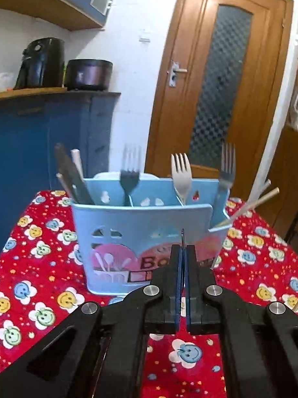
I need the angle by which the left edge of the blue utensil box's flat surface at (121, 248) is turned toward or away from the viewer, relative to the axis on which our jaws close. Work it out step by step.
Normal (right, down, forward): x=0.09, y=0.50, z=-0.86
Line between the fingertips: x=0.99, y=0.01, z=-0.17
Result: 13° toward.

